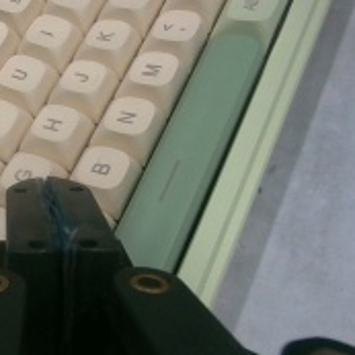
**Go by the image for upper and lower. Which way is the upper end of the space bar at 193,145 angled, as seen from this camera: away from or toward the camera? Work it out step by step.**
Ends: upper 260,1; lower 137,264
Axis, lower to upper (right, down, forward): (0.33, -0.77, 0.55)
Result: Away

